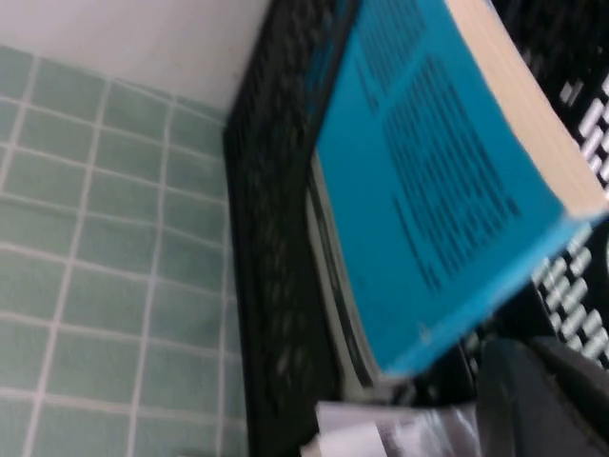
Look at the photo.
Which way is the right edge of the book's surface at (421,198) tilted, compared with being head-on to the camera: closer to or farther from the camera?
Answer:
closer to the camera
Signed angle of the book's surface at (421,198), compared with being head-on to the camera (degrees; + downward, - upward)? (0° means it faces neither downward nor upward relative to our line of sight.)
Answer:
-5
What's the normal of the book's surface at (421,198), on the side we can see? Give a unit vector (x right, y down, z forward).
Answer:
x=-0.91, y=-0.03, z=-0.40
